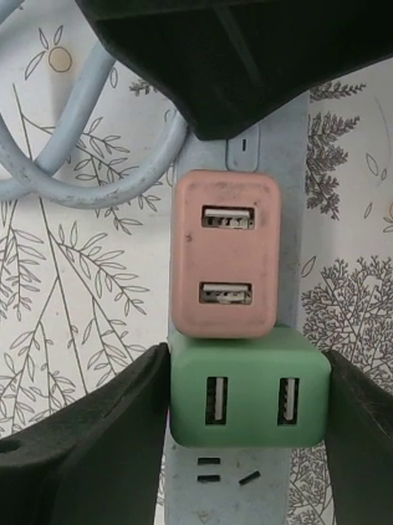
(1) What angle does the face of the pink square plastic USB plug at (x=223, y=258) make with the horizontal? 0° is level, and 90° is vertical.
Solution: 1°
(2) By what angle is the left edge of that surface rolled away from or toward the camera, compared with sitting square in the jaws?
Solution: Toward by 9°
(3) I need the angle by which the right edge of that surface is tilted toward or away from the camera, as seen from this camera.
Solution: Away by 5°
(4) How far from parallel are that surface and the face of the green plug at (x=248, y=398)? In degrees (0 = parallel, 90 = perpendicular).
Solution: 1°
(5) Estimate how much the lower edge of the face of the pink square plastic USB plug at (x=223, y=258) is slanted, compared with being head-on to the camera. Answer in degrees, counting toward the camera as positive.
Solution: -1
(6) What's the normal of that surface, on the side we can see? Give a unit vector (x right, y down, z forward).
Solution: x=0.04, y=0.03, z=-1.00
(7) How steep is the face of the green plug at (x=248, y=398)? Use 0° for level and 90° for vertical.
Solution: 2°
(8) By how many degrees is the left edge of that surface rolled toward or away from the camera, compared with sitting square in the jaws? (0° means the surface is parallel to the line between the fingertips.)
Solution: Toward by 8°
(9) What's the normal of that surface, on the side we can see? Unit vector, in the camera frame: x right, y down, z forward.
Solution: x=0.03, y=0.04, z=-1.00
